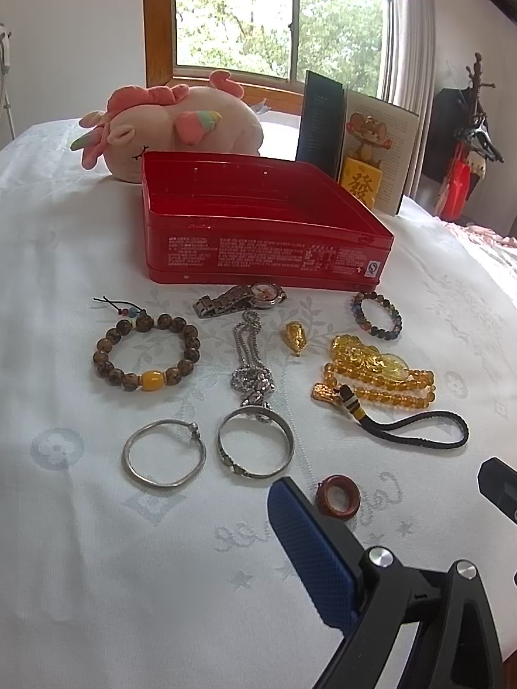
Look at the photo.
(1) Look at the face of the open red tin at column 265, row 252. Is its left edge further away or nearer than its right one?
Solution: Nearer
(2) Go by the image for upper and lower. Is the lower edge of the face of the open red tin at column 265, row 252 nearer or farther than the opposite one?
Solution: Farther
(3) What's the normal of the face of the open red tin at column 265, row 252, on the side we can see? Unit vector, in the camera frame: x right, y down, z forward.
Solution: (0.23, 0.69, -0.69)
